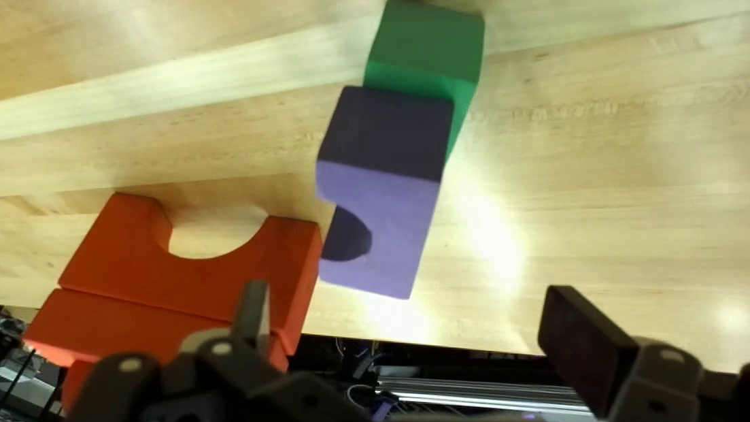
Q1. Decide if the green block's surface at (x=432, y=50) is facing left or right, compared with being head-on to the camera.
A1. Right

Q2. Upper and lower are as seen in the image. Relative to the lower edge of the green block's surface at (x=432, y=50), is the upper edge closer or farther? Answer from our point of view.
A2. Farther

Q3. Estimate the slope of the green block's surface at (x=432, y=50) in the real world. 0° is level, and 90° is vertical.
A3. 89°

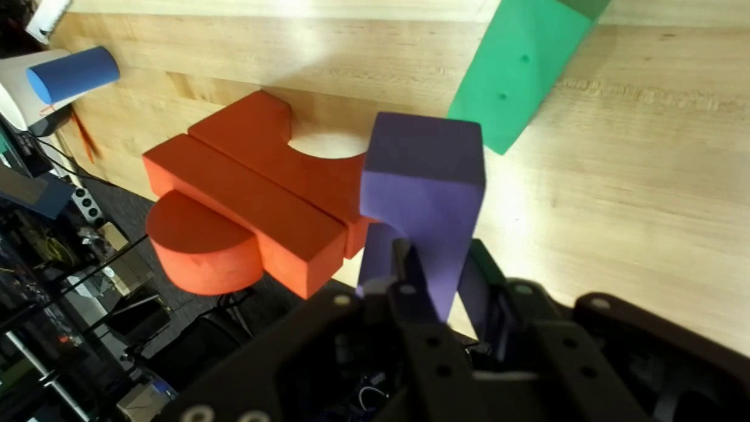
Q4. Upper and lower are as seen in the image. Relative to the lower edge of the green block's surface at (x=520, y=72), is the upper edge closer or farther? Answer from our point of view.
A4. Closer

